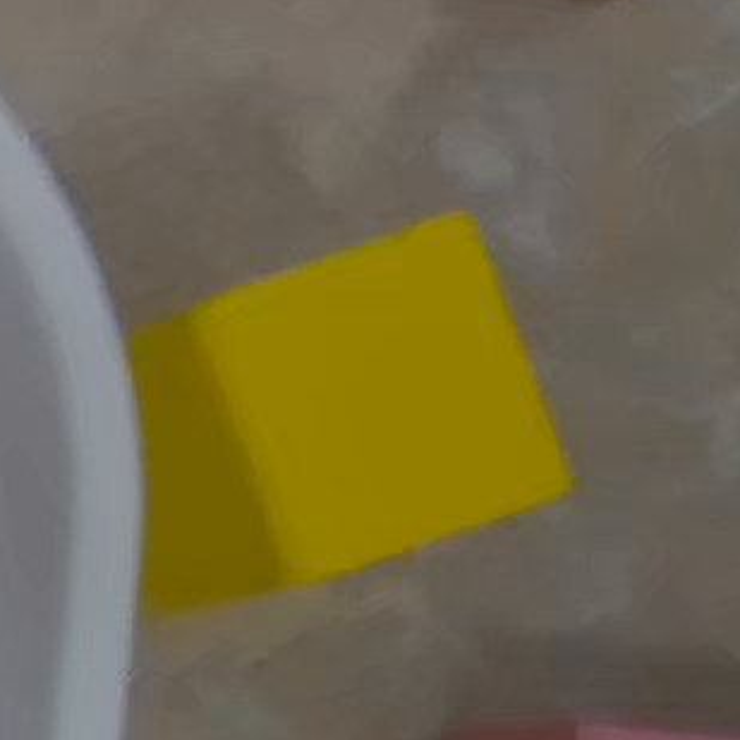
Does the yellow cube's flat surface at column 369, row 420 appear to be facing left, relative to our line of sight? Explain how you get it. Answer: Normal (right, down, forward): (0.64, -0.22, -0.73)
Result: No.
